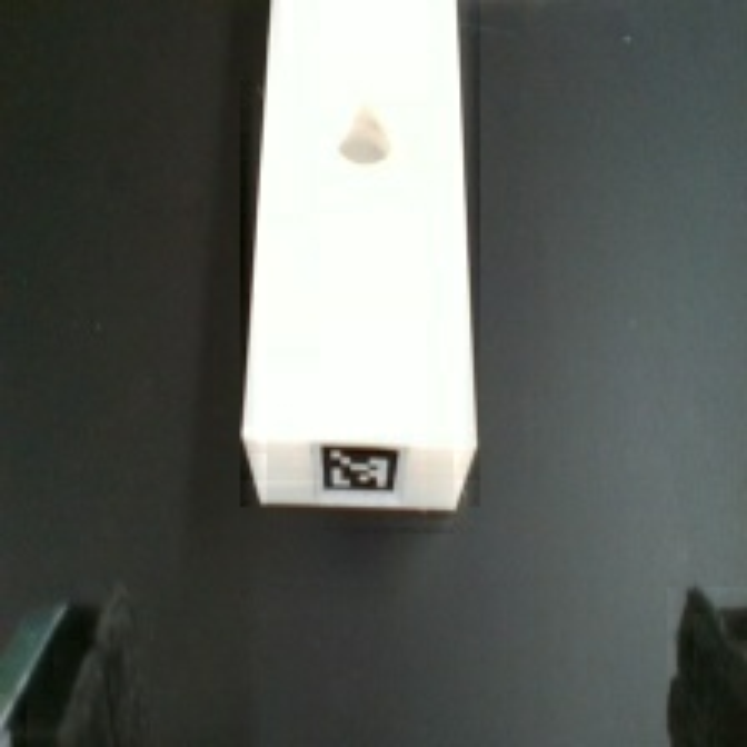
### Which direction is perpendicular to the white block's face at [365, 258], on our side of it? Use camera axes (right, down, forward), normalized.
[0.04, -0.45, -0.89]

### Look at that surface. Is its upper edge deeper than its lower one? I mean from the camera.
yep

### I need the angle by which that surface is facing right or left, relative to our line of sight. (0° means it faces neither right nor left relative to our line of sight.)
right by 2 degrees

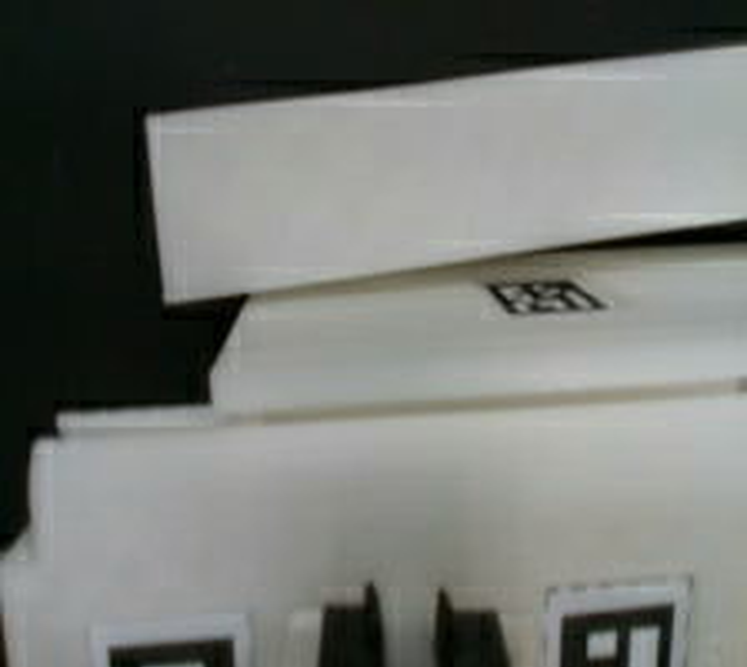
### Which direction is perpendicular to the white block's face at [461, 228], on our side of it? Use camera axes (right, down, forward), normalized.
[0.09, 0.19, -0.98]

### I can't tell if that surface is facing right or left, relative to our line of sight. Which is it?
right

